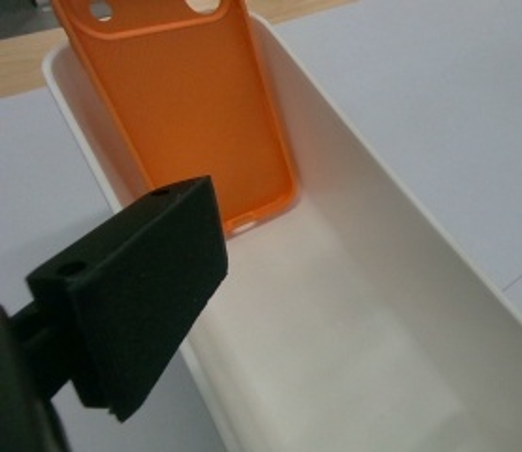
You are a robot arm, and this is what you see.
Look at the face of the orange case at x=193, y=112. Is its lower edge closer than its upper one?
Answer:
no
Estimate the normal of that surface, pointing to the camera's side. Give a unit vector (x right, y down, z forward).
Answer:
[0.26, 0.41, -0.87]
